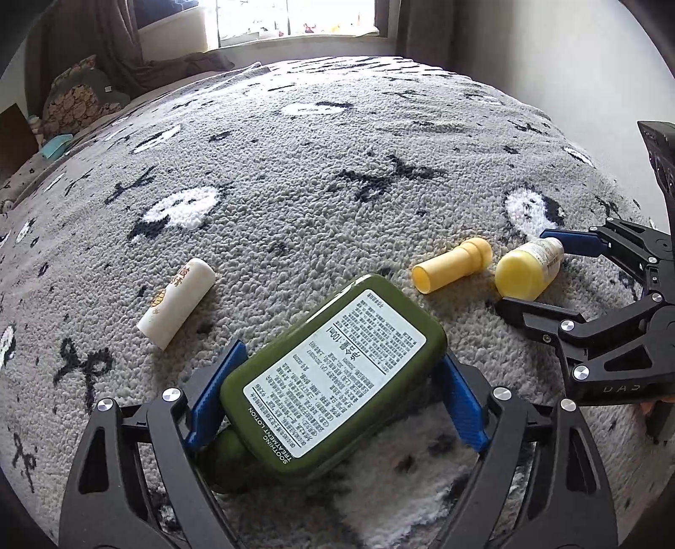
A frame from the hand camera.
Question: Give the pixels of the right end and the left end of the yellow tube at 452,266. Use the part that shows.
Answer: 491,248 and 413,283

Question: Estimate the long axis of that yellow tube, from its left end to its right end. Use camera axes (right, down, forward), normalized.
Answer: x=0.92, y=-0.34, z=0.20

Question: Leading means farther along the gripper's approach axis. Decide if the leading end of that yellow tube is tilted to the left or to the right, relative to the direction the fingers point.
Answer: right

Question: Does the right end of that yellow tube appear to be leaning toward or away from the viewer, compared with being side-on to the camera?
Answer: away

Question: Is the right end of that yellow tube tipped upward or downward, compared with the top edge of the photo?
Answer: up

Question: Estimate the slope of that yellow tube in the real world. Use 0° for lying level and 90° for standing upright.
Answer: 1°

